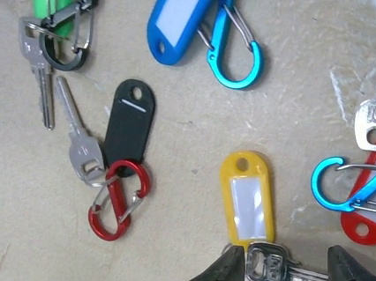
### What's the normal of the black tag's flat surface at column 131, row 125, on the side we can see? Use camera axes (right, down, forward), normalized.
(-0.52, 0.05, -0.85)

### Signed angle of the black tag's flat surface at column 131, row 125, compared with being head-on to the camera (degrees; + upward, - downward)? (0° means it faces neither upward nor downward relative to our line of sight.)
-2

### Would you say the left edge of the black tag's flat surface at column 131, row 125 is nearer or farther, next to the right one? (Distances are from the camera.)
farther

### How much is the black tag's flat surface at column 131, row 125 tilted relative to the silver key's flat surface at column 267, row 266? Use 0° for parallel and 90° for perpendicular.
6°

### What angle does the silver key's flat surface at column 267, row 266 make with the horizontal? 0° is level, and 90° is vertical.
4°

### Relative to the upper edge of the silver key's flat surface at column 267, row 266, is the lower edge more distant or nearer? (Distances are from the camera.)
more distant

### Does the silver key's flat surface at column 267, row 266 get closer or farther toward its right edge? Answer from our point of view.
closer

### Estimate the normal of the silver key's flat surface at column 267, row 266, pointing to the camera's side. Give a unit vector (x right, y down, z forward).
(-0.60, 0.08, -0.80)

